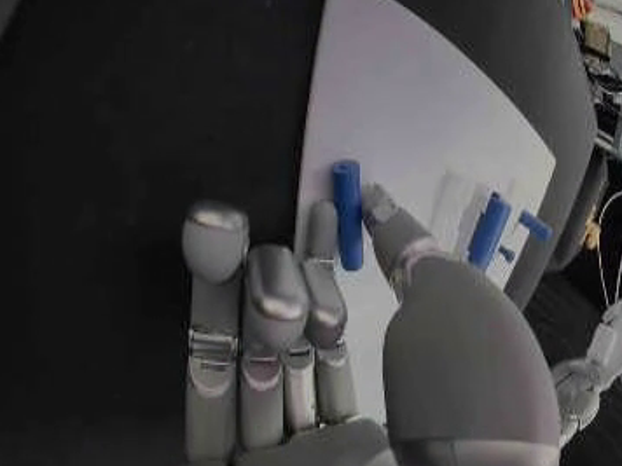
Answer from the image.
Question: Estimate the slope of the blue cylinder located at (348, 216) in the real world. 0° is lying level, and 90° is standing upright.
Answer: 11 deg

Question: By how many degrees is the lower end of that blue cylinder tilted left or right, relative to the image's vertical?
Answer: 4 deg right

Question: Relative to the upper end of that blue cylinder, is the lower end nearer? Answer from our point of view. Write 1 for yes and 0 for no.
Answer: 0

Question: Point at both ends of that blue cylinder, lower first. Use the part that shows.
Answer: (352, 270) and (344, 161)

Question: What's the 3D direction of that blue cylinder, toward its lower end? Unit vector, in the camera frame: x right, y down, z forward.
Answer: (0.16, 0.92, 0.35)

